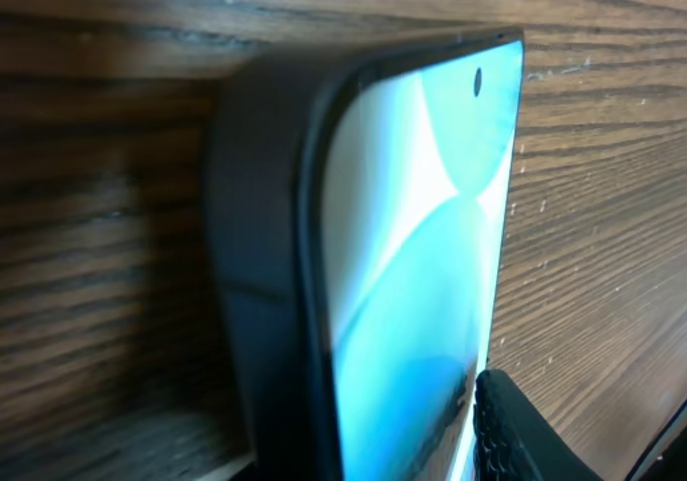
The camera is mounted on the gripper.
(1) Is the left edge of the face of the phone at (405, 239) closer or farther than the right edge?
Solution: closer
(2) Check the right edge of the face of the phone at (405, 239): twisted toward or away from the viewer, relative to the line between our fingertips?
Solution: away
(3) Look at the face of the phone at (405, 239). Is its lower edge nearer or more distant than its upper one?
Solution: more distant
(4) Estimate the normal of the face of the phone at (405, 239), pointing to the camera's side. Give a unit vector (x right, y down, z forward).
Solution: (0.71, 0.20, -0.68)
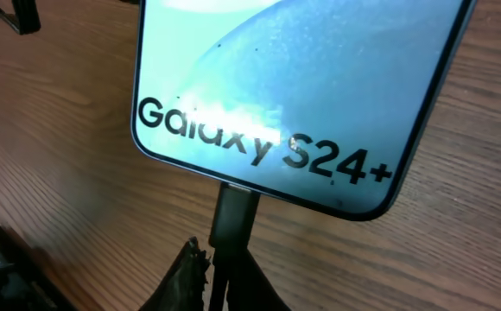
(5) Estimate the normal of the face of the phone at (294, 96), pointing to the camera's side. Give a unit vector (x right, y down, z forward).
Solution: (-0.21, 0.23, -0.95)
